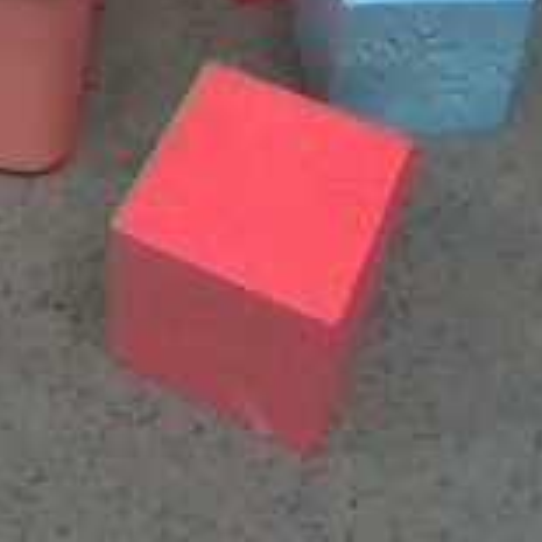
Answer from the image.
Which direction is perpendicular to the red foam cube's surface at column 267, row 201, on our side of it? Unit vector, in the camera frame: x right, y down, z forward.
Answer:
(0.09, -0.57, -0.82)
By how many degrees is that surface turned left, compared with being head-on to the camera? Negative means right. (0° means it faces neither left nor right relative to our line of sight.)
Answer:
-6
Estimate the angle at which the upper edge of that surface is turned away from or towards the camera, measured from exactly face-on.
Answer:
away by 37°
